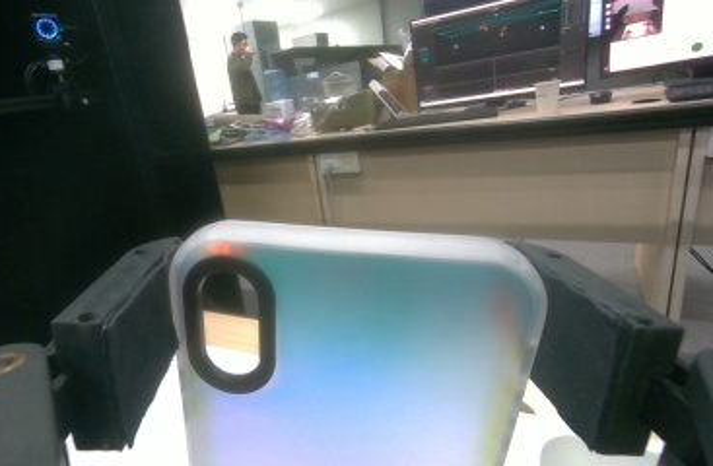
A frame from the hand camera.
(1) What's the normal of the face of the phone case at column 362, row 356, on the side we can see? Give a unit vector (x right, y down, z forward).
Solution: x=0.04, y=0.30, z=-0.95
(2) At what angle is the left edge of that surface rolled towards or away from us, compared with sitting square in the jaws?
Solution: 5 deg away from us
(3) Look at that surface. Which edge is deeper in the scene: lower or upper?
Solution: The lower edge
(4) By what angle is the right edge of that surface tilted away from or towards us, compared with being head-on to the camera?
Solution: 3 deg away from us
